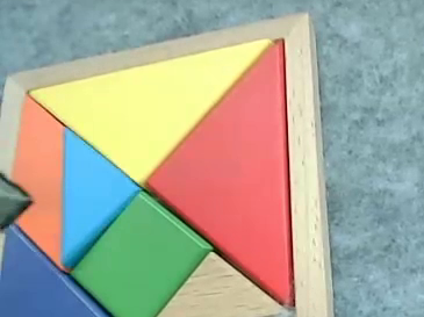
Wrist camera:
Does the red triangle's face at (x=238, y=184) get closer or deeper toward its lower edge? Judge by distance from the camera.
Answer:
Closer.
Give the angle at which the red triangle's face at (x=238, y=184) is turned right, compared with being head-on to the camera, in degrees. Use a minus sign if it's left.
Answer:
-26
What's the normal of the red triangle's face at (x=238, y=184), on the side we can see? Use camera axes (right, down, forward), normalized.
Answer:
x=-0.43, y=-0.45, z=-0.78
